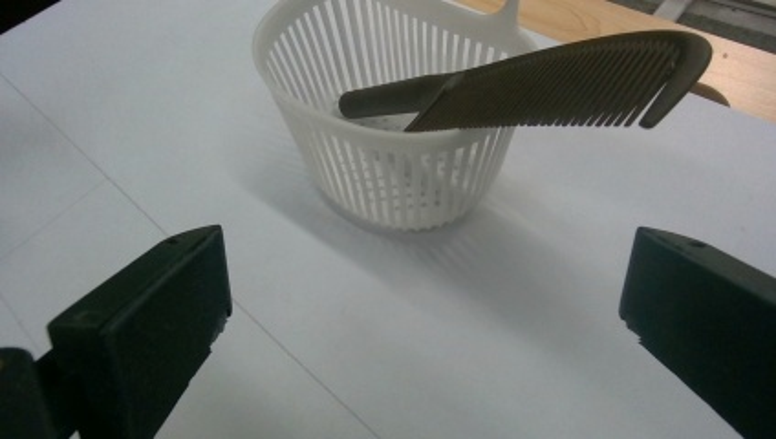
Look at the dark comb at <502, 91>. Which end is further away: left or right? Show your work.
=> Ends: right <708, 72>; left <340, 107>
Axis, left to right (right, down, forward): x=0.54, y=0.19, z=-0.82
Result: left
